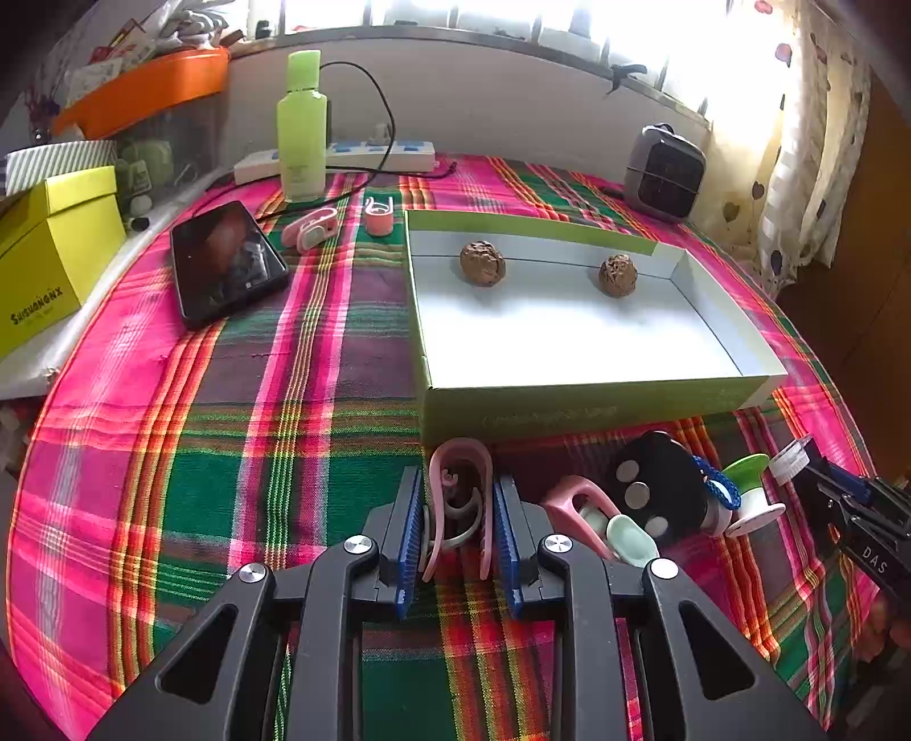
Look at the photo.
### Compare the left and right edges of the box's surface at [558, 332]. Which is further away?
Right.

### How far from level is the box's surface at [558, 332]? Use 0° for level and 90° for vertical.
1 degree.

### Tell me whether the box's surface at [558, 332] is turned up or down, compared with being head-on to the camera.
Up.

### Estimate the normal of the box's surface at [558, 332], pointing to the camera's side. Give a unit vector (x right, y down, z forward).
(0.12, -0.65, -0.75)

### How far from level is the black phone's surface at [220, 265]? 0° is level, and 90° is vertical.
3 degrees.

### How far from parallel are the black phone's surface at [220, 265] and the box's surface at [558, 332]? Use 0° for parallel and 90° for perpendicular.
3 degrees.

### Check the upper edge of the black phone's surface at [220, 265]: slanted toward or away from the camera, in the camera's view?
Away.

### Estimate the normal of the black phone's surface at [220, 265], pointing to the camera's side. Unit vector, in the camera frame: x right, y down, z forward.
(0.15, -0.62, -0.77)

